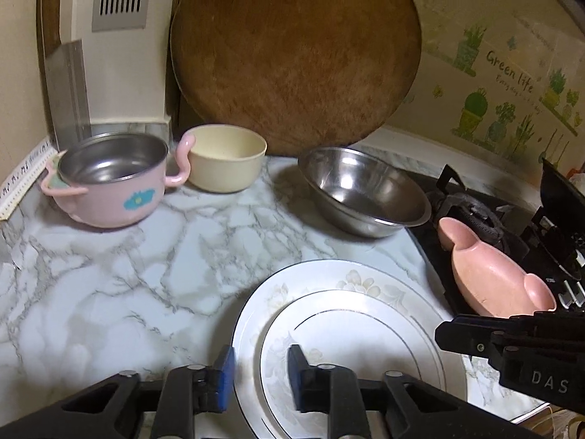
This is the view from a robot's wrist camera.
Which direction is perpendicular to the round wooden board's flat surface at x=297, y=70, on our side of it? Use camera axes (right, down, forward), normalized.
x=0.25, y=0.67, z=-0.70
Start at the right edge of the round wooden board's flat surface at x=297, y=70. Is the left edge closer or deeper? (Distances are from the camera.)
closer
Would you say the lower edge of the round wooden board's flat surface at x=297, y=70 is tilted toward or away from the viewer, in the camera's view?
away
